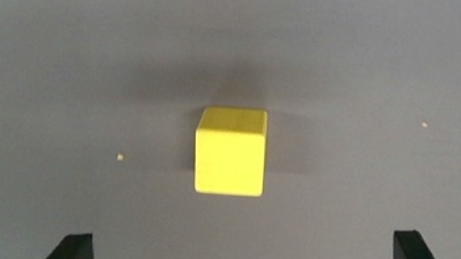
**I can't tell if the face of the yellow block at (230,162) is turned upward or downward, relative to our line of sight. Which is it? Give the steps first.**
Normal (right, down, forward): (-0.17, 0.38, -0.91)
Result: downward

